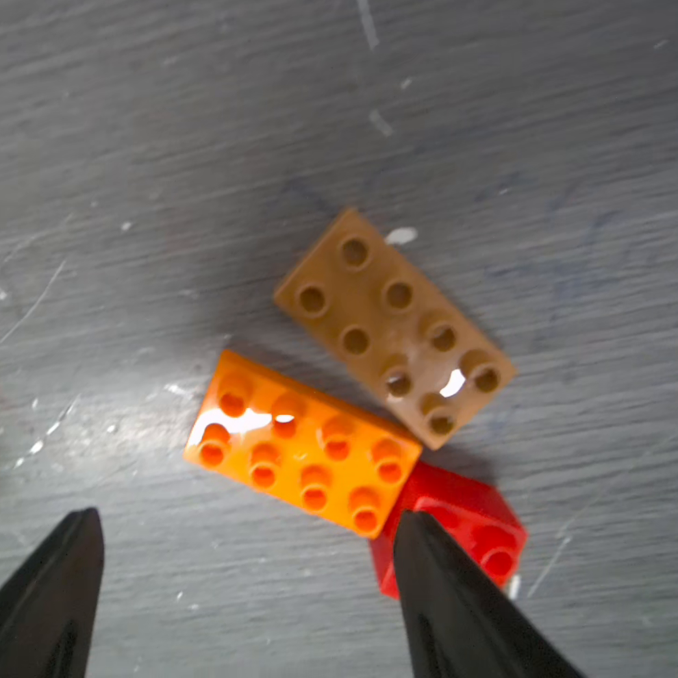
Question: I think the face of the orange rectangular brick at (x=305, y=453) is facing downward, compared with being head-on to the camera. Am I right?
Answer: Yes.

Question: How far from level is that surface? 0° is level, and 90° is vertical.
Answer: 3 deg.

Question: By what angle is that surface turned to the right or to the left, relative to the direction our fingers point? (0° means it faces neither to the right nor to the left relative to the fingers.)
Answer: Left by 3 deg.

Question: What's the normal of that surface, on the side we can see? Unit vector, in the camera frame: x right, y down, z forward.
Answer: [0.10, 0.29, -0.95]

